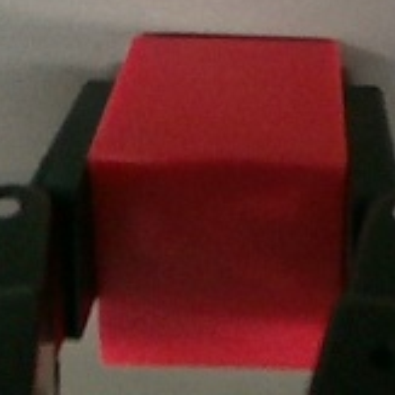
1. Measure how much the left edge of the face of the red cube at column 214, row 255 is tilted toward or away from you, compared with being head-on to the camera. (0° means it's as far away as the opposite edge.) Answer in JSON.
{"direction": "away", "degrees": 7}
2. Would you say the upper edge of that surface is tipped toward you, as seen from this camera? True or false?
True
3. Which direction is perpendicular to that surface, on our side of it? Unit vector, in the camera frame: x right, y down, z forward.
[-0.11, 0.58, -0.81]
